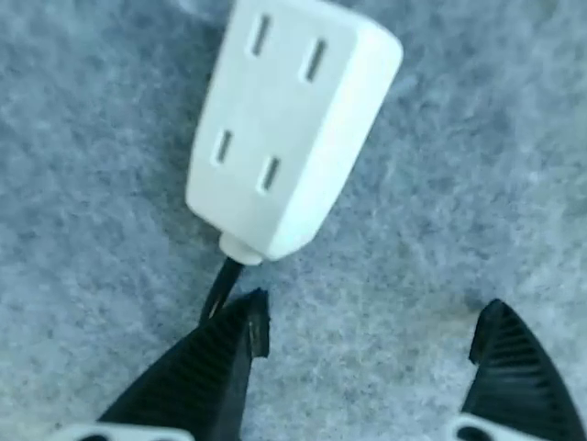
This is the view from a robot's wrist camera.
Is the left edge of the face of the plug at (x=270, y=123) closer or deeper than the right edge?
deeper
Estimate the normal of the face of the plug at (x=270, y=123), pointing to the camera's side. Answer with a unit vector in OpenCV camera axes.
x=-0.39, y=0.23, z=-0.89
